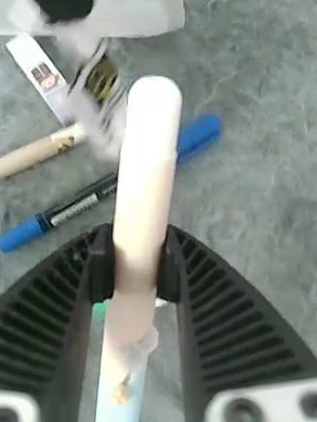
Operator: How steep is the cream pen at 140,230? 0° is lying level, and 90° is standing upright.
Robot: 34°
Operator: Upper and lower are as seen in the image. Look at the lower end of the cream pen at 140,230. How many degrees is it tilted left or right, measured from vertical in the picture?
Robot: 6° left
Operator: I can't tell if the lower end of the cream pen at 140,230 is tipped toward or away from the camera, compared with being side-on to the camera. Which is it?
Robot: away
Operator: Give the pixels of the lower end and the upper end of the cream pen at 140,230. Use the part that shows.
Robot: 123,402 and 155,75
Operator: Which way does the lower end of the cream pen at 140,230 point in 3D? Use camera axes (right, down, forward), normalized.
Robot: [-0.10, 0.92, 0.37]
